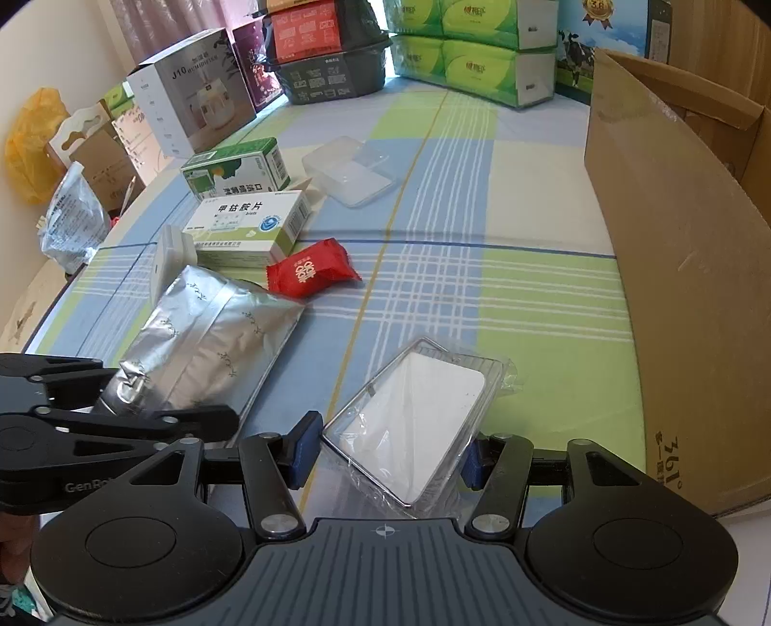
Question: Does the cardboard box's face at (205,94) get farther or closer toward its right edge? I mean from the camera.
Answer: Farther.

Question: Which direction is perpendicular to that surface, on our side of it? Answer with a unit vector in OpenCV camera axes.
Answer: (0.83, 0.38, -0.42)

